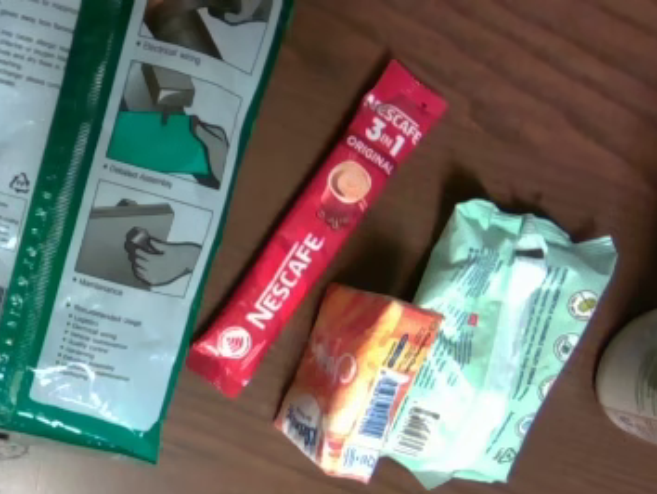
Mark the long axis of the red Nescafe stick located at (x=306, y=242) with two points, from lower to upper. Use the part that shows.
(x=207, y=381) and (x=423, y=76)

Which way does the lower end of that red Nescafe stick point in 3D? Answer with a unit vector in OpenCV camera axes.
[-0.54, 0.82, -0.17]

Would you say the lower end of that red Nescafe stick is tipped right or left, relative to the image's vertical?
left

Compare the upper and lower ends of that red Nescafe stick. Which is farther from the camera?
upper

